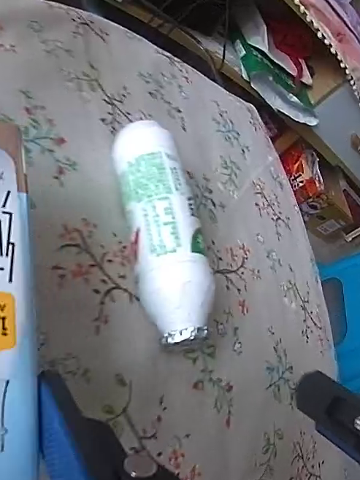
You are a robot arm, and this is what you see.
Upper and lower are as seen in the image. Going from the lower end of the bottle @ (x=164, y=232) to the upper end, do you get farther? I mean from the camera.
yep
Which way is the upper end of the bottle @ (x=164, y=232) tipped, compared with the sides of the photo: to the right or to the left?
left
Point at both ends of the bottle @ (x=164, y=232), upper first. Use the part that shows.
(x=136, y=121) and (x=183, y=344)
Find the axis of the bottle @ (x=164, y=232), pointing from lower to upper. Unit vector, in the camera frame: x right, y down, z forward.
x=-0.20, y=-0.91, z=0.36
